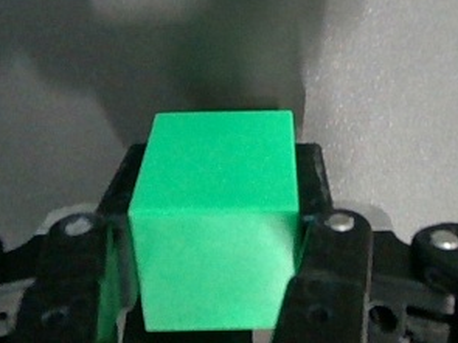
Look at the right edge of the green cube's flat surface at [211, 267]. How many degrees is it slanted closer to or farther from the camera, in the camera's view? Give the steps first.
Normal (right, down, forward): x=-0.01, y=0.62, z=-0.78
Result: closer to the camera by 2°
